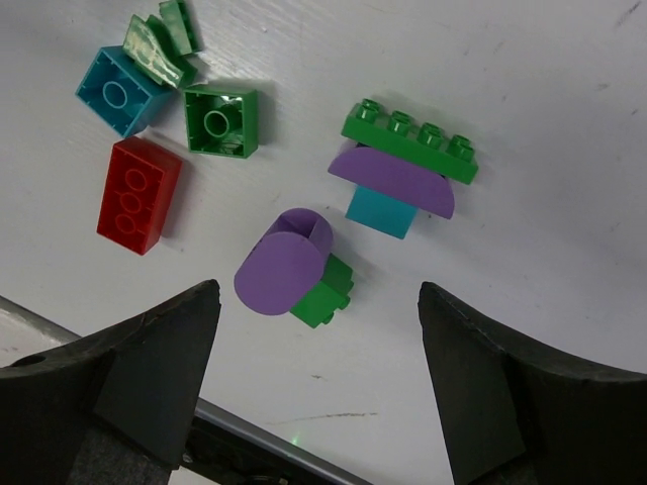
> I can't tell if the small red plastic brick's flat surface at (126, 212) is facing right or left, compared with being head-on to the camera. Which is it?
Left.
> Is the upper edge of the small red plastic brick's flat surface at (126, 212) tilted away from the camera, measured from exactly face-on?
No.
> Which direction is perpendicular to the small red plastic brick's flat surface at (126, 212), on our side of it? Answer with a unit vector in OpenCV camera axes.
(-0.18, 0.47, -0.86)
